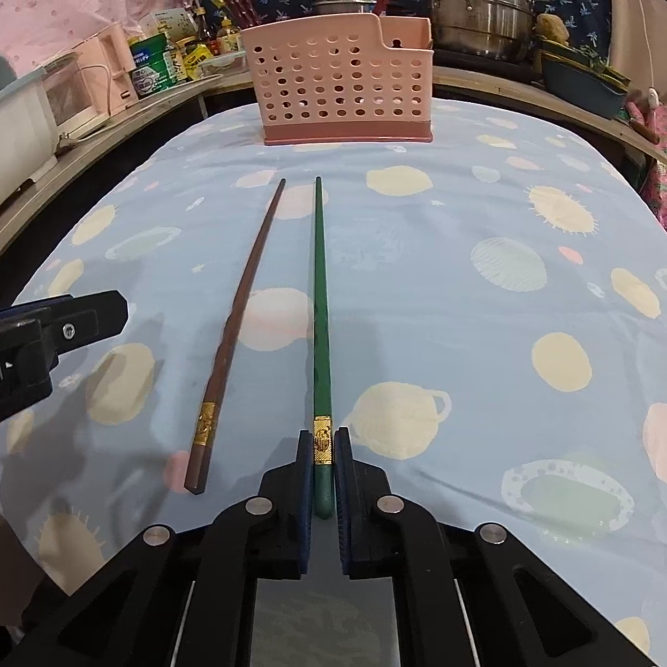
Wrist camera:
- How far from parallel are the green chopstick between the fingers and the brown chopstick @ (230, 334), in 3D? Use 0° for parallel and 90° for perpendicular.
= 6°
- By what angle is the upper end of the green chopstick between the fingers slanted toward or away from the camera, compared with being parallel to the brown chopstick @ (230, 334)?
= away from the camera by 1°
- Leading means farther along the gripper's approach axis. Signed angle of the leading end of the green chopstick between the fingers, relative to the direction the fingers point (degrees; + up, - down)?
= 41
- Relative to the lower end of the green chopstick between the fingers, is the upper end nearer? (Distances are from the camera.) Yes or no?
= no
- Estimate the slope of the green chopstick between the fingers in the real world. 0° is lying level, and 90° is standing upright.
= 1°
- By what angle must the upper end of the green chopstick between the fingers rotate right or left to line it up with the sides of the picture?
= turn it right by 1°
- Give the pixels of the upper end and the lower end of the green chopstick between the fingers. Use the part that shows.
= (318, 177) and (325, 518)
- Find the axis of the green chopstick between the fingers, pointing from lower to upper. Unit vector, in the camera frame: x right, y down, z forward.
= (-0.04, -0.78, 0.62)
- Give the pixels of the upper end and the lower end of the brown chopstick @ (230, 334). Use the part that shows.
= (283, 179) and (193, 493)
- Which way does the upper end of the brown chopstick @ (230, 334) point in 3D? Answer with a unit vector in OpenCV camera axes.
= (0.06, -0.79, 0.60)
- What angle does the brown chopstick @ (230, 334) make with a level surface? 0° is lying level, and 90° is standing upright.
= 1°
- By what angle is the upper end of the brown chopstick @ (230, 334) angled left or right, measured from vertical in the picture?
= right by 16°
